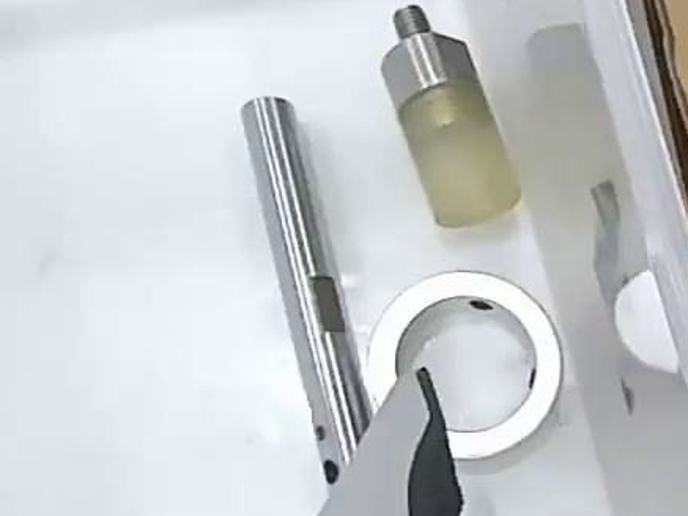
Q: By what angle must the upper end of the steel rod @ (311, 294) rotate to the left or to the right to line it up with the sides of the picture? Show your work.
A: Ends: upper (262, 97); lower (357, 475)
Result: Turn it 14 deg to the right
